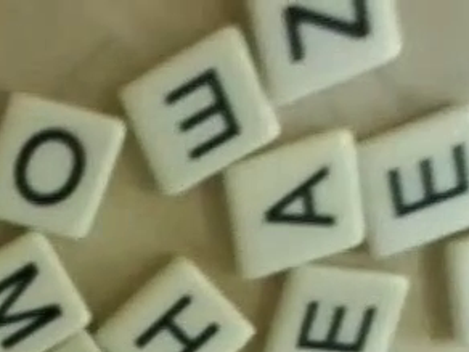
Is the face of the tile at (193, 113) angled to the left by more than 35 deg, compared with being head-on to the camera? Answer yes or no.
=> no
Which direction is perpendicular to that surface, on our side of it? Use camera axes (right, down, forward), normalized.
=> [0.31, 0.16, -0.94]
